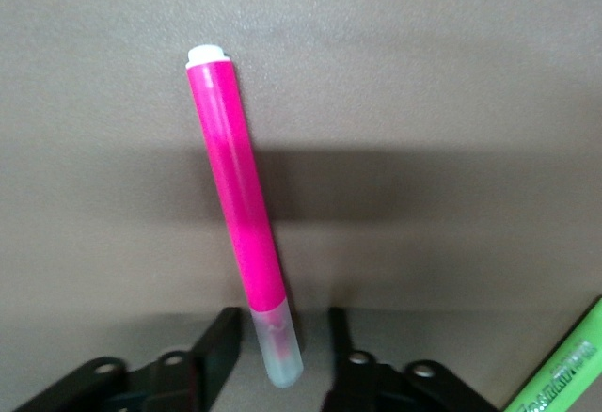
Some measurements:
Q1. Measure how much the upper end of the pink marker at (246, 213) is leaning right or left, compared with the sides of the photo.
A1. 15° left.

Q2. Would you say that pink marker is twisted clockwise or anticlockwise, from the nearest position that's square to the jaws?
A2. Anticlockwise.

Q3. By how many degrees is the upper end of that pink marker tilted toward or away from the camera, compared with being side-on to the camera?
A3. 21° toward.

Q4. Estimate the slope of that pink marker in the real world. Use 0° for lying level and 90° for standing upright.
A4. 0°.

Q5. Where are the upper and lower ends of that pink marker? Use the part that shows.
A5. (202, 45) and (291, 384)

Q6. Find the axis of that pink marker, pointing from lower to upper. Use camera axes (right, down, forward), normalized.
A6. [-0.20, -0.93, -0.30]

